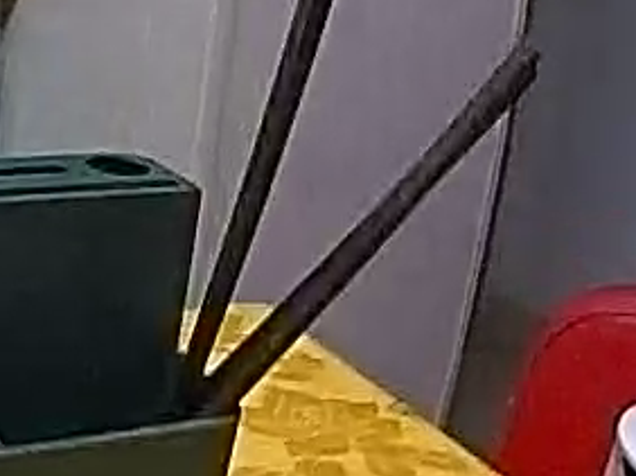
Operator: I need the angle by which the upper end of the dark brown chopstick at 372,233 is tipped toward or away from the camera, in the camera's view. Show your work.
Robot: Ends: upper 536,51; lower 201,411
Axis, lower to upper (right, down, forward): (0.70, -0.72, -0.02)
Result: 0°
